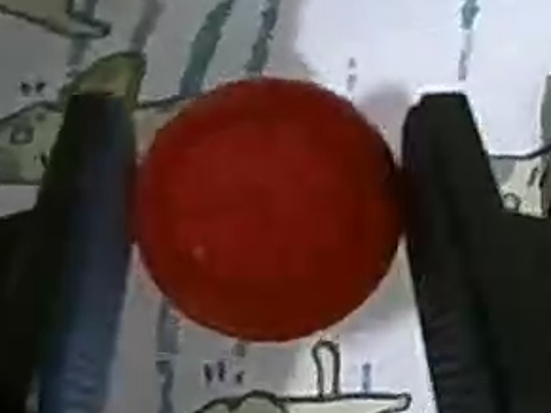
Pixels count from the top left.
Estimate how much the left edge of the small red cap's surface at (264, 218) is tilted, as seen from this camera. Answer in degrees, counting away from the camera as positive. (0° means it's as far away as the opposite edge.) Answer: -4
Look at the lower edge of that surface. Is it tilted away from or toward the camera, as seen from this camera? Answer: Away
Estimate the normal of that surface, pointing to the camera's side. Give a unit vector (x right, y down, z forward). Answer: x=0.07, y=0.17, z=-0.98
